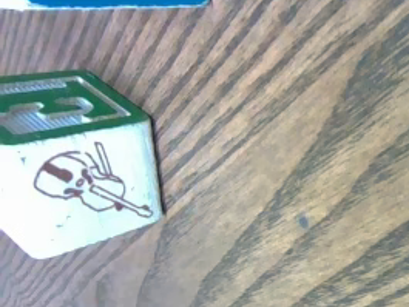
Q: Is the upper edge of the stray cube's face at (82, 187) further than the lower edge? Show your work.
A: Normal (right, down, forward): x=0.54, y=0.42, z=-0.73
Result: No.
